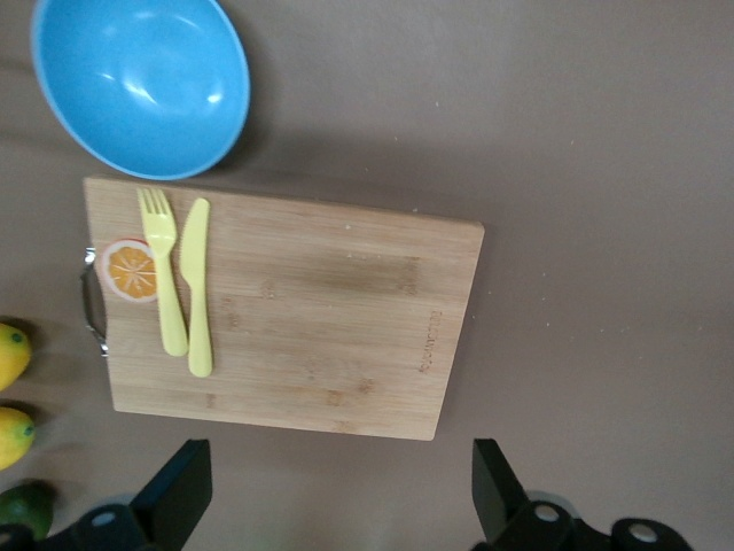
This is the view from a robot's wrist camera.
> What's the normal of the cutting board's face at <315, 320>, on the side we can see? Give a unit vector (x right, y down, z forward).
(0.01, 0.39, -0.92)
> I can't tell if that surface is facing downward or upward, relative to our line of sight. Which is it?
down
